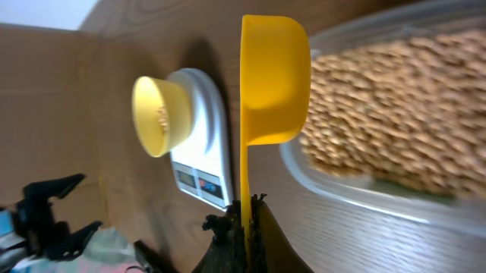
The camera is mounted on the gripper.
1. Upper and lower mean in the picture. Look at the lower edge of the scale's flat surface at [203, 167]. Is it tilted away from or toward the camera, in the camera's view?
Away from the camera
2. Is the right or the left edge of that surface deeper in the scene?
The left edge
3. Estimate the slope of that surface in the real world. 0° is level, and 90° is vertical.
7 degrees
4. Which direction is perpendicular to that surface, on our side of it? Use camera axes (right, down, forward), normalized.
[-0.70, 0.29, -0.65]
